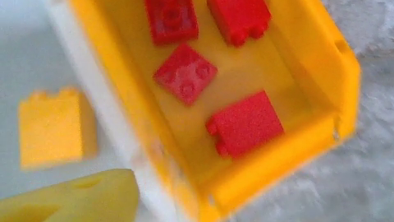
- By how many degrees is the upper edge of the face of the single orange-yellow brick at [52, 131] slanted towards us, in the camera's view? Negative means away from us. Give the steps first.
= Normal (right, down, forward): (0.00, -0.05, -1.00)
Result: -1
